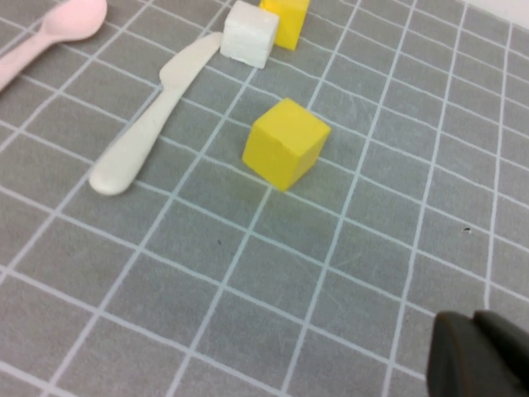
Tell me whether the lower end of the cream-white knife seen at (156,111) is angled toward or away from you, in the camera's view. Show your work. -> Ends: lower (101,194); upper (212,26)
Axis, upper to lower (right, down, forward): [-0.25, 0.69, -0.68]
Result: toward
